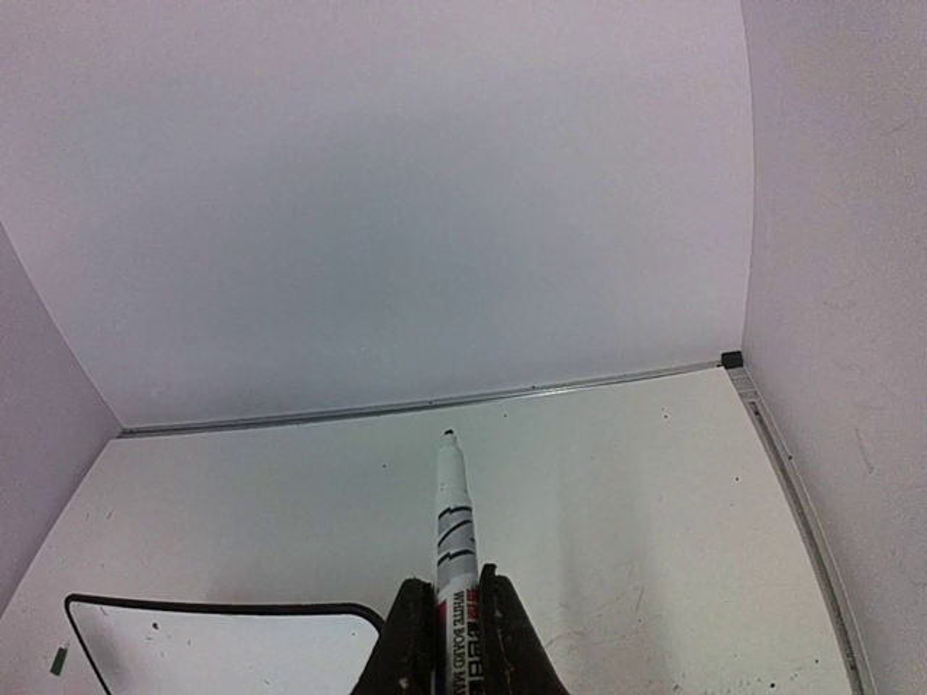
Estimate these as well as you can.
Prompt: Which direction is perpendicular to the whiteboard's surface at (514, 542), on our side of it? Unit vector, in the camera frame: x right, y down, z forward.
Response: (-0.23, -0.80, -0.55)

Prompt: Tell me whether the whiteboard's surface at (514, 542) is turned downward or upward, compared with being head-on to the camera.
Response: upward

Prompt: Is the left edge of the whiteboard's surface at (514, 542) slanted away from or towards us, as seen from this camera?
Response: away from us

